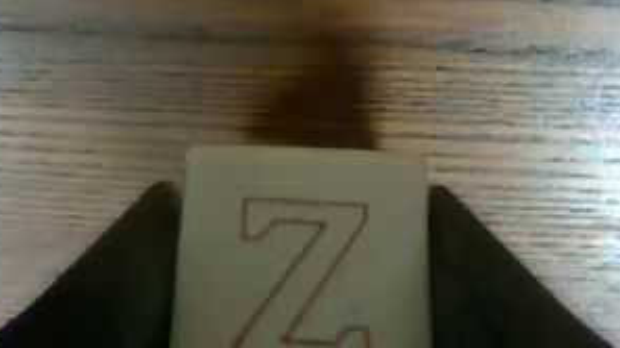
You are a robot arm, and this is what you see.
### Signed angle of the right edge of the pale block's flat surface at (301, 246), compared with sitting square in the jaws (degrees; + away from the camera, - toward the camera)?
0

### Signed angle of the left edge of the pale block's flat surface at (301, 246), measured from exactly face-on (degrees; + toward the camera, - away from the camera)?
0

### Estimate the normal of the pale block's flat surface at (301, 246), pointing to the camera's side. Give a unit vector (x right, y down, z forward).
x=0.01, y=-0.20, z=-0.98

